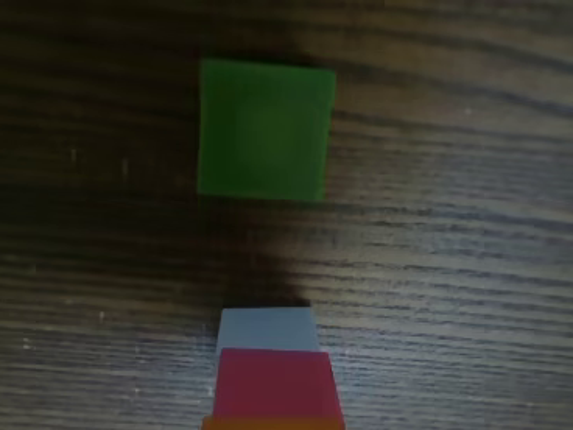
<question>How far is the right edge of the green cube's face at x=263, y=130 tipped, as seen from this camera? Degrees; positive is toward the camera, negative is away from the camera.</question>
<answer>-2</answer>
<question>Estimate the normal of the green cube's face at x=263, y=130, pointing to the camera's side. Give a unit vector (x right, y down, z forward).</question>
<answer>[0.08, 0.24, -0.97]</answer>
